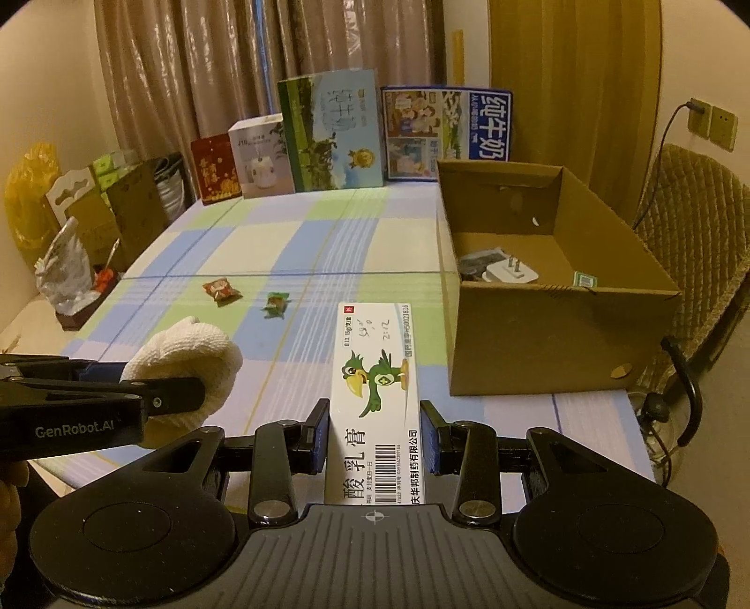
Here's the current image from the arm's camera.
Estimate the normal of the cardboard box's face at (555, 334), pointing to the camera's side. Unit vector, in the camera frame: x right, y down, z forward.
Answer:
(-0.10, 0.62, -0.78)
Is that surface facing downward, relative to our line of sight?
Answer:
yes
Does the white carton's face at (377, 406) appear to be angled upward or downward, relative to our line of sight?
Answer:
up
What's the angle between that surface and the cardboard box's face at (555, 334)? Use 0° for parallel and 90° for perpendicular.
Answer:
80 degrees
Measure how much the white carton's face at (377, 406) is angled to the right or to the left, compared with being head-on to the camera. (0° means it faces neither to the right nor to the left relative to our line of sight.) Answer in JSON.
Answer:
{"direction": "none", "degrees": 0}
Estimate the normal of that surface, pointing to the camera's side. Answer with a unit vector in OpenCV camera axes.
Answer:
(-0.01, -0.66, -0.75)
